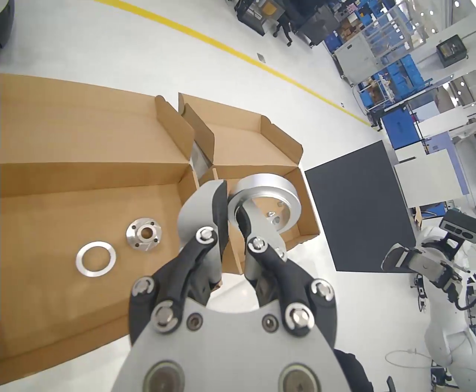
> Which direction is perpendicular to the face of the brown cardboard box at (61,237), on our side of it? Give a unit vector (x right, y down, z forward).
(0.60, -0.29, -0.74)
